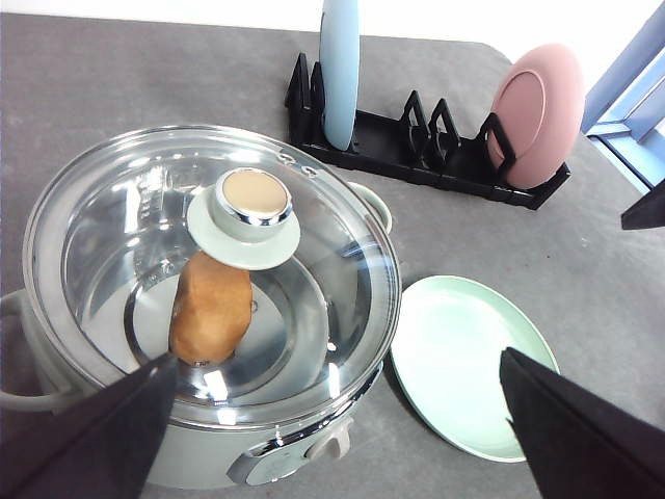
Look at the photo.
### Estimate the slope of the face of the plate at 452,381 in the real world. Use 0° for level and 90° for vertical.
1°.

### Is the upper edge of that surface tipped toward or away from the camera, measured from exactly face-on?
Away.

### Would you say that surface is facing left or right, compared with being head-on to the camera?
Right.

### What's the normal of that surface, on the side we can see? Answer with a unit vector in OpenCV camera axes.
[0.33, -0.61, -0.72]

